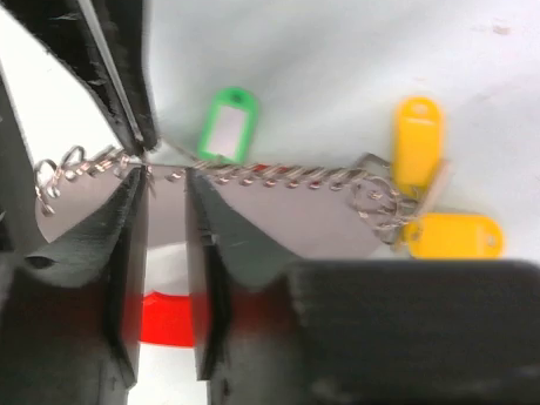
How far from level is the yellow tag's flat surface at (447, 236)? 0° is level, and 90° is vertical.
3 deg
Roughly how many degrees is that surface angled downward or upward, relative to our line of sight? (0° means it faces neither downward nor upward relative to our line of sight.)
0 deg
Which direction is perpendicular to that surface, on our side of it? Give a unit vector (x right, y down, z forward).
(0.07, -0.04, -1.00)
